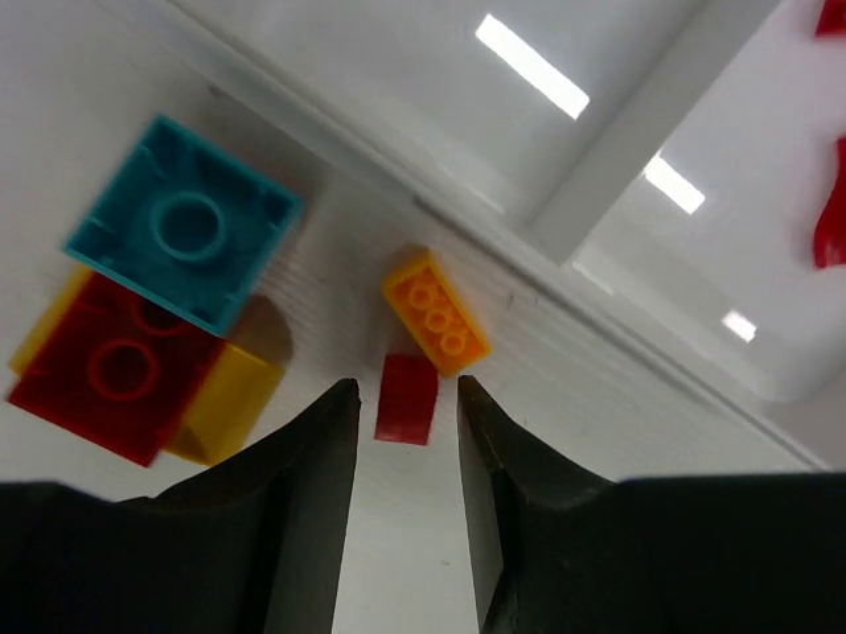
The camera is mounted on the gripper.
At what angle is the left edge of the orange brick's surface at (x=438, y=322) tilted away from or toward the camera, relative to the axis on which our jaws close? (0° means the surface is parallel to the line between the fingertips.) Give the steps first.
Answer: Normal (right, down, forward): x=0.04, y=0.28, z=-0.96
Line between the fingertips: x=1.00, y=-0.01, z=-0.01
Result: Toward by 3°
